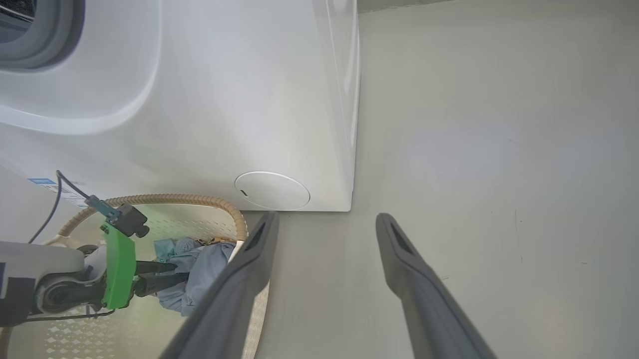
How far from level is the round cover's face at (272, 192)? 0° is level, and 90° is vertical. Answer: 90 degrees
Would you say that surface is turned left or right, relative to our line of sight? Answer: left
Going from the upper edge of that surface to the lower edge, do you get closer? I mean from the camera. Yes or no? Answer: no
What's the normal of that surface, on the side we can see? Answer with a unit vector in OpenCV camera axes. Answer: [-0.11, 0.81, -0.57]
